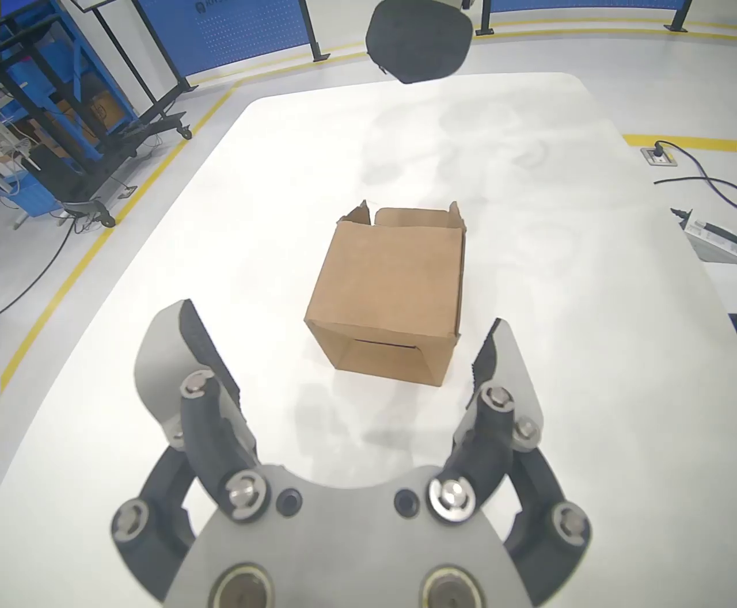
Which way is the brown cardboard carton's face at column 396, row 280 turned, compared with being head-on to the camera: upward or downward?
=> Up
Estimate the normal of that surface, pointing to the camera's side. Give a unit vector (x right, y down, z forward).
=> (-0.10, -0.53, -0.84)
